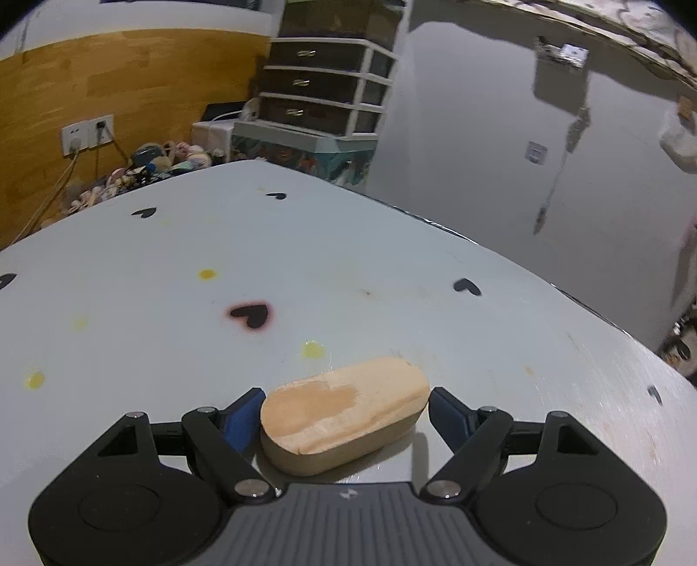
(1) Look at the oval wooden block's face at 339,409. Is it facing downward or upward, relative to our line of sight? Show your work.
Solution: Normal (right, down, forward): x=0.11, y=-0.82, z=-0.56
Result: Up.
